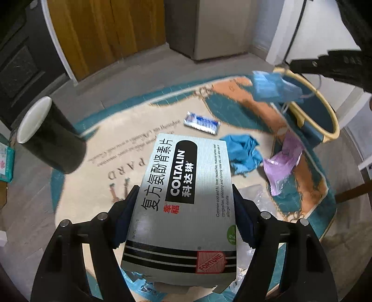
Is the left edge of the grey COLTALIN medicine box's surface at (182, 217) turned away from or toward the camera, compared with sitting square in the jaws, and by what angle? 1 degree toward the camera
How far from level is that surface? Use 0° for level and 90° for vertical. 16 degrees
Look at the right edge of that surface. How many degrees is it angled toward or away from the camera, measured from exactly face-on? 2 degrees away from the camera
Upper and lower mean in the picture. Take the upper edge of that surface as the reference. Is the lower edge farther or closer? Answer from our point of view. Closer
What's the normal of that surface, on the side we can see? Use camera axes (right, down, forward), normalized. x=0.05, y=-0.69, z=-0.73
